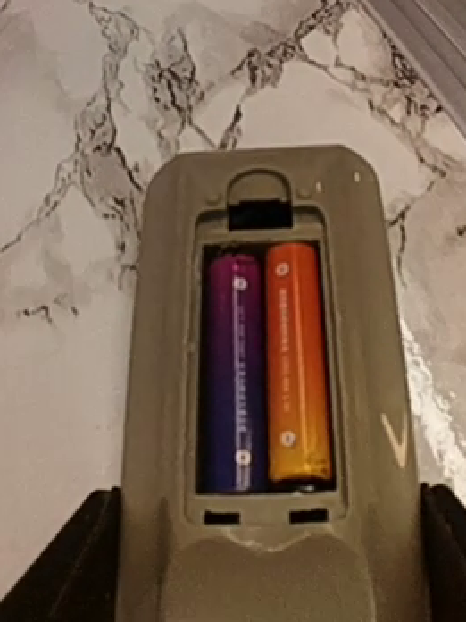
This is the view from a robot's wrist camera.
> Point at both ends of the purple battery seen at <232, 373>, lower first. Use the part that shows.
<233, 492> and <231, 254>
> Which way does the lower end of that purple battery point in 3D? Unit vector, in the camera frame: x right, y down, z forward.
(0.00, 0.89, -0.45)
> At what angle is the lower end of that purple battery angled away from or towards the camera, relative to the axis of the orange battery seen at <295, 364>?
Away by 2 degrees.
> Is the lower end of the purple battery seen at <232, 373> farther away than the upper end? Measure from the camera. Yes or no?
No.
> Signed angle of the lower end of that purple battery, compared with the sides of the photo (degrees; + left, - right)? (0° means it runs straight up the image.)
0
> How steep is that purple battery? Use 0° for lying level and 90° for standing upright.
1 degree.
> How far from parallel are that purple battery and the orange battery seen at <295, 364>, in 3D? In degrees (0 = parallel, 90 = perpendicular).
2 degrees.
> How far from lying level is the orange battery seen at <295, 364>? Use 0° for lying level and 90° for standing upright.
0 degrees.
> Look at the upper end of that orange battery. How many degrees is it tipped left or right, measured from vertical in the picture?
Left by 2 degrees.
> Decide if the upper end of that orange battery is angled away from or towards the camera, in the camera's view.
Away.
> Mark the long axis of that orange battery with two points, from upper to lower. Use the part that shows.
<291, 243> and <299, 485>
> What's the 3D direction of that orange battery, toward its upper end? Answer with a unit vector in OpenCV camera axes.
(0.03, -0.88, 0.47)
